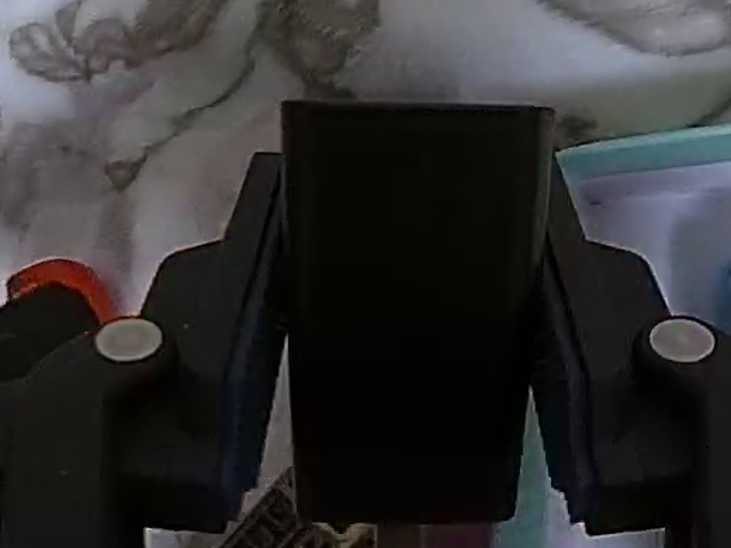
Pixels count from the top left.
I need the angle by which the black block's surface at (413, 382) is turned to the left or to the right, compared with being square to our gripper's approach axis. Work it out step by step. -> Normal (right, down, forward): [-0.03, 0.48, -0.88]
Fingers: [0.03, -0.59, 0.81]
Result: 0°.
